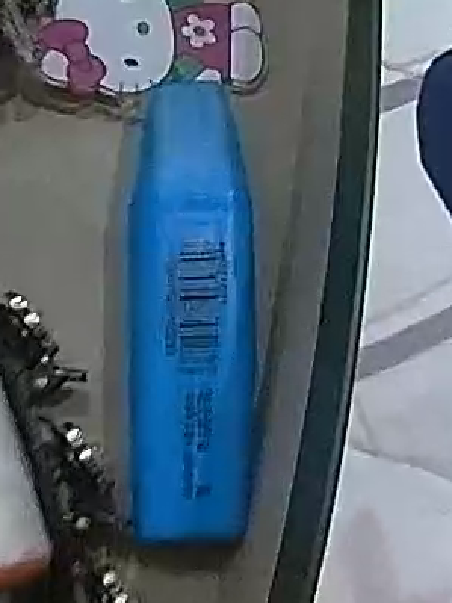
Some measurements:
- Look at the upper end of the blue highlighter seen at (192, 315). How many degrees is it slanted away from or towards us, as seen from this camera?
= away by 14 degrees
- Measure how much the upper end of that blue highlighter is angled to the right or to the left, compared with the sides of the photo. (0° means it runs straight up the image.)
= left by 1 degree
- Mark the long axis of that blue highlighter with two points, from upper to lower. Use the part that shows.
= (183, 81) and (194, 544)
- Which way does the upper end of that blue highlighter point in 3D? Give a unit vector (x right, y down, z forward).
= (-0.06, -0.97, 0.24)
